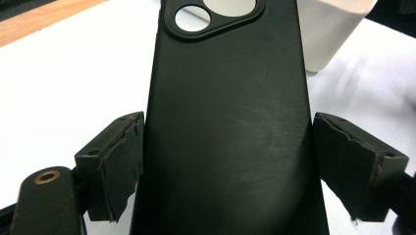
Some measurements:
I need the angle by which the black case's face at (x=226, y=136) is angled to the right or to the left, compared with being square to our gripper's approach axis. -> To the left by 2 deg
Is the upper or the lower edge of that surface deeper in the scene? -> The upper edge
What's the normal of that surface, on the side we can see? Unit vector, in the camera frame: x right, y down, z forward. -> [-0.03, -0.30, -0.95]
